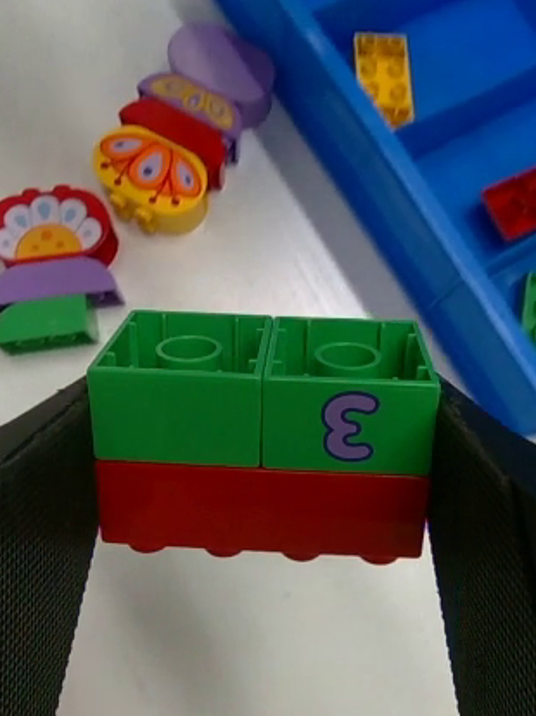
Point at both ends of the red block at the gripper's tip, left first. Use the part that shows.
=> 92,501 and 427,523
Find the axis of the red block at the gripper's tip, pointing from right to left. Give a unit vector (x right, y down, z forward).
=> (-1.00, -0.06, 0.05)
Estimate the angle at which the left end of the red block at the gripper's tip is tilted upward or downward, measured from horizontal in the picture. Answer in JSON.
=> {"direction": "up", "degrees": 4}
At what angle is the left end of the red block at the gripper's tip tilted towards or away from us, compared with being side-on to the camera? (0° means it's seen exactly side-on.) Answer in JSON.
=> {"direction": "away", "degrees": 3}
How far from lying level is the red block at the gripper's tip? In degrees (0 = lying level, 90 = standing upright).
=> 5 degrees
